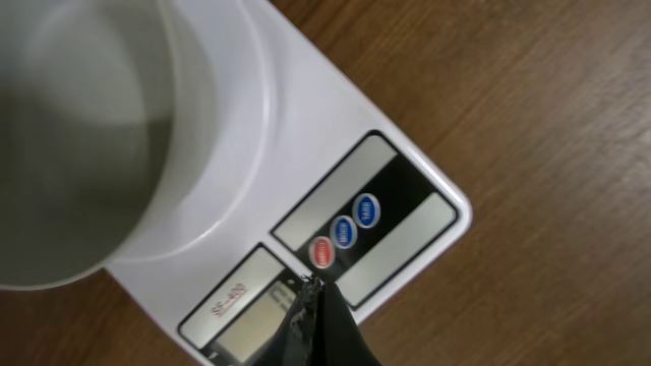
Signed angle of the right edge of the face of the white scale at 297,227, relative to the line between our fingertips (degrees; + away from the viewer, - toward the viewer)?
-6

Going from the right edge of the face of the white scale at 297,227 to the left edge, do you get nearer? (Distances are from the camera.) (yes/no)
No.

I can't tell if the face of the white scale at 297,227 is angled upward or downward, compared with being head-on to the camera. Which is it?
Down.

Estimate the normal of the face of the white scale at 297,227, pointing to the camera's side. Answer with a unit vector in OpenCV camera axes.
(-0.10, 0.17, -0.98)

